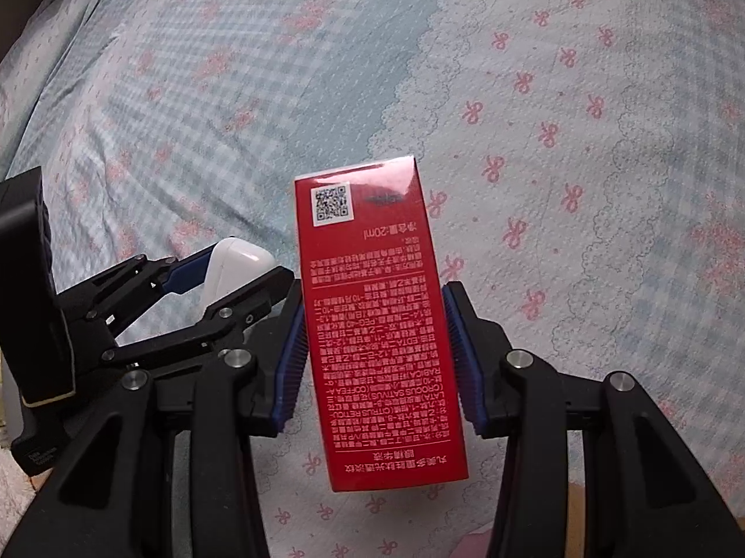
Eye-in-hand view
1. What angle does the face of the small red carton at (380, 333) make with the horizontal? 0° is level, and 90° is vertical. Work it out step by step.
Normal (right, down, forward): (-0.15, -0.10, -0.98)
Up: (-0.33, -0.06, -0.94)
Result: 11 deg
